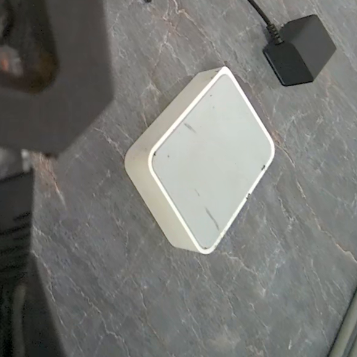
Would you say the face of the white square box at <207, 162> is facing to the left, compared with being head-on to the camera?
No.
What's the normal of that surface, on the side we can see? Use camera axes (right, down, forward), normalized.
[0.71, -0.03, -0.70]
